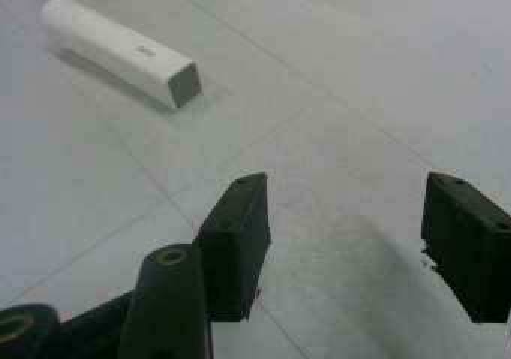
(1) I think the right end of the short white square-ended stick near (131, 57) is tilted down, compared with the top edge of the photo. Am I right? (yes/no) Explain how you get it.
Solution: Ends: right (201, 91); left (41, 12)
Result: Yes
